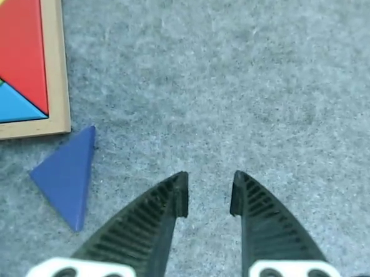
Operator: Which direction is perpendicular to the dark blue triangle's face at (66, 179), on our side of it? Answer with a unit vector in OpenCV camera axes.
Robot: [0.01, -0.06, -1.00]
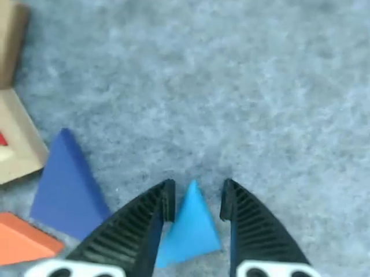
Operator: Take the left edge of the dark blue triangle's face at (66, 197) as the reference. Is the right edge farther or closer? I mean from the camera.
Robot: Closer
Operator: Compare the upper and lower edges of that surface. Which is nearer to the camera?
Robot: Upper
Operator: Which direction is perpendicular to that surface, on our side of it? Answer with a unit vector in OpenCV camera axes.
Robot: [-0.08, 0.30, -0.95]
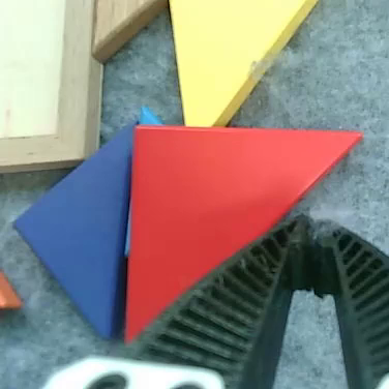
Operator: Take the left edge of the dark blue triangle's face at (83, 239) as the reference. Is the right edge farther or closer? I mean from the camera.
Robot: Closer
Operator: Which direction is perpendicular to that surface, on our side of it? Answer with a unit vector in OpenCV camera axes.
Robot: [-0.27, -0.17, -0.95]
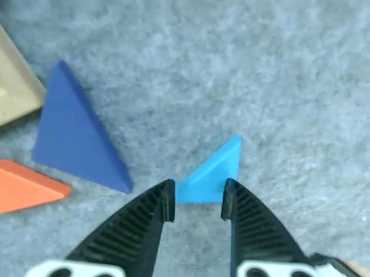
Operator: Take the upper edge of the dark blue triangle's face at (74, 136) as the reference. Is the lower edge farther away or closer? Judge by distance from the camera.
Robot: Farther away
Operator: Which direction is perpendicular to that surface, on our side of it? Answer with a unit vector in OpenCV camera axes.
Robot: [0.01, 0.44, -0.90]
